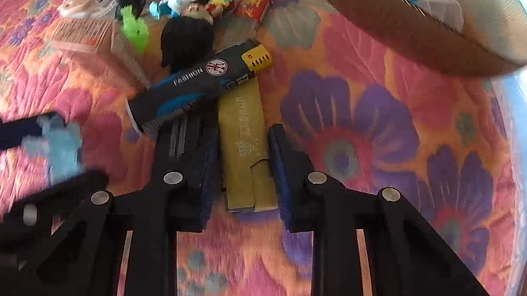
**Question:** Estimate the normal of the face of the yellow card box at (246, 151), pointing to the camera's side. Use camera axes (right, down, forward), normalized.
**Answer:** [0.06, -0.33, -0.94]

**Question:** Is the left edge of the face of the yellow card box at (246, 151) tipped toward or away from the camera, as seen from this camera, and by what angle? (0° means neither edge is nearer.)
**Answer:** 0 degrees.

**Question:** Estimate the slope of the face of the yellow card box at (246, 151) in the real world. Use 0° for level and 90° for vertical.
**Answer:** 2 degrees.

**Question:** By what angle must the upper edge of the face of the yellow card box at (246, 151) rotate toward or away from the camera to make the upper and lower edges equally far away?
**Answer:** Turn it 18 degrees toward the camera.

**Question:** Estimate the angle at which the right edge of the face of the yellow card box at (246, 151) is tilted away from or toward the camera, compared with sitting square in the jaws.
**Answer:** 2 degrees toward.

